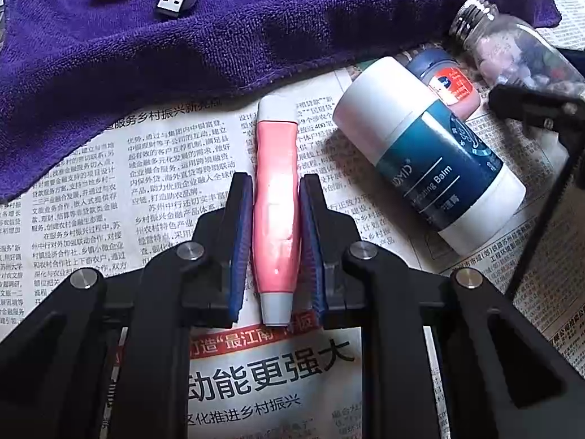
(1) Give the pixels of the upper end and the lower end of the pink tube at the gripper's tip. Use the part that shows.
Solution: 275,94 and 276,325
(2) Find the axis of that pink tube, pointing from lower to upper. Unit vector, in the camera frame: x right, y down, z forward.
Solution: [-0.03, -0.97, 0.24]
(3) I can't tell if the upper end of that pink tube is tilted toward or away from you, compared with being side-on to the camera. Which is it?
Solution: Away
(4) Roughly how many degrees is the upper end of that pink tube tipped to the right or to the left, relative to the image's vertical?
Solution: 0 degrees
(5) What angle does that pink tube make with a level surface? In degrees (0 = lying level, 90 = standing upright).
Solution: 2 degrees
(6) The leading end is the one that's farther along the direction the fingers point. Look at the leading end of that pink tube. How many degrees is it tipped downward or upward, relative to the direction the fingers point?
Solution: 41 degrees up
